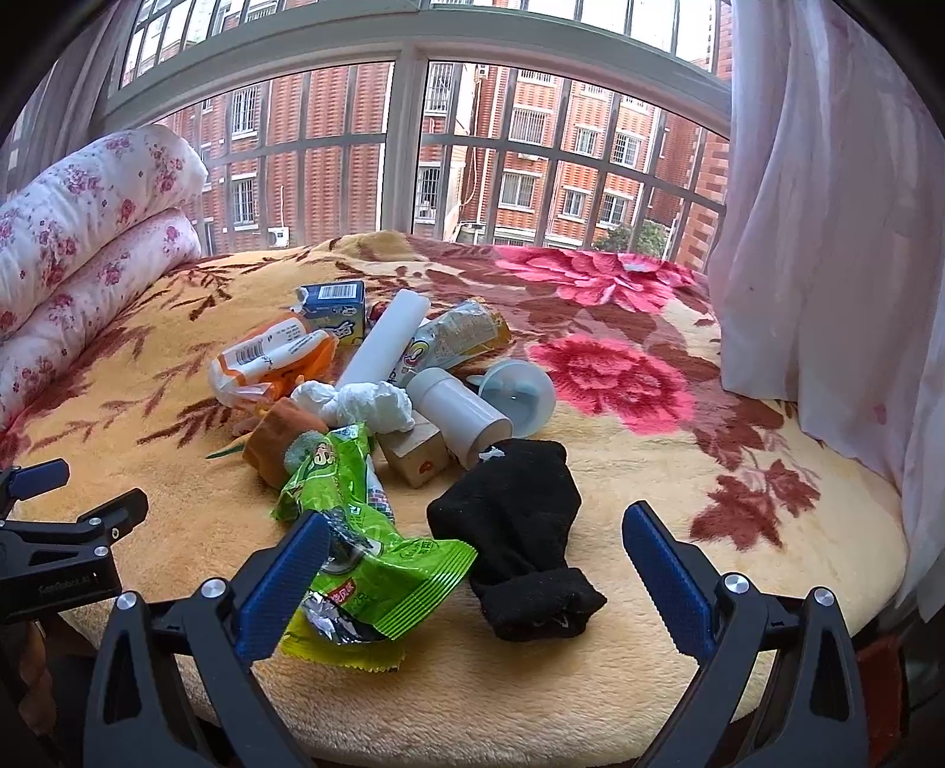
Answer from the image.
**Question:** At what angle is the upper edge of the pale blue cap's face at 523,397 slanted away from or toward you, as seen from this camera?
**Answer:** toward me by 9°

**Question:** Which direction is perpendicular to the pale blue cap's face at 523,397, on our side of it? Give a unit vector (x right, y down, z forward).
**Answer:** [0.03, 0.11, -0.99]

